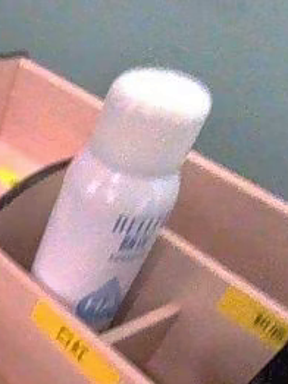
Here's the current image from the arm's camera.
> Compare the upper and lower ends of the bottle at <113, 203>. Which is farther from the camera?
The lower end
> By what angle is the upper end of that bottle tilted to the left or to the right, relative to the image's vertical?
To the right by 24°
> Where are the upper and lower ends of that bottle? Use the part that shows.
<173, 71> and <62, 316>
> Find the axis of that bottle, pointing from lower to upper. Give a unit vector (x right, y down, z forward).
[0.35, -0.87, -0.35]
